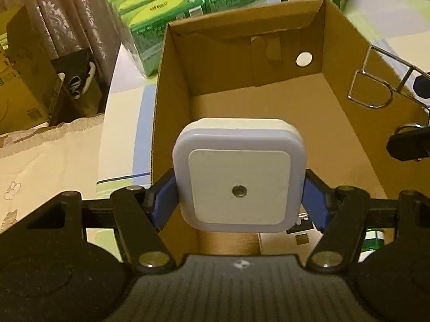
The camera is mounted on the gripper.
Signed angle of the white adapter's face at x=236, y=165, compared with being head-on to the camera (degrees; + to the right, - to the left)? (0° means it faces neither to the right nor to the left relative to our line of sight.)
-5
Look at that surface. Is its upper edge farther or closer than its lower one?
Closer.
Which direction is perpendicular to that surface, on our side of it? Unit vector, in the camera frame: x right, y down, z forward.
x=-0.14, y=0.48, z=-0.86
